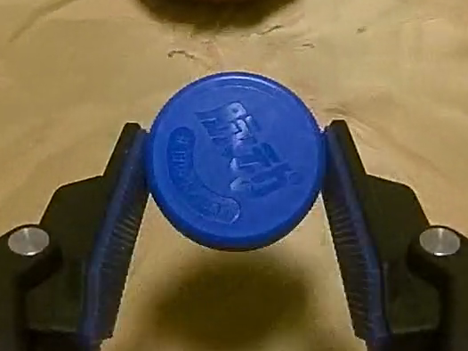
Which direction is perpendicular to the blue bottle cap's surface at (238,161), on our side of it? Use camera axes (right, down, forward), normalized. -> [-0.04, -0.34, -0.94]
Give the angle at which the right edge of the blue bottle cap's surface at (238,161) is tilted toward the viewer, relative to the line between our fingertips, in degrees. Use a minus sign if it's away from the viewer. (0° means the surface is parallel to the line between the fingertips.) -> 2
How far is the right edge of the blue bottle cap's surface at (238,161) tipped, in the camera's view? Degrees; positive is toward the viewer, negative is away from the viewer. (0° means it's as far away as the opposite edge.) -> 2
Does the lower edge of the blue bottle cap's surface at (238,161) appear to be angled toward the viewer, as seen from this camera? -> yes
